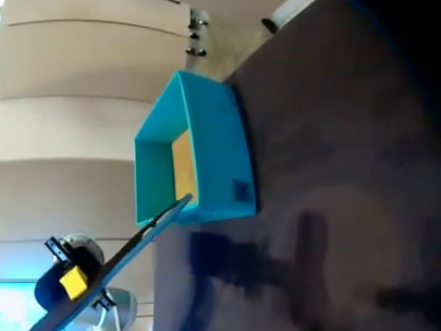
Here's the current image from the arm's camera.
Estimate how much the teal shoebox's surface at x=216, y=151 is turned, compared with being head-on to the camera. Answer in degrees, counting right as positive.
39
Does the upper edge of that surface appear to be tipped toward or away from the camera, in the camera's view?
Away.
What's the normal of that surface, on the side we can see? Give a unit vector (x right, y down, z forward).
[0.60, -0.32, -0.73]
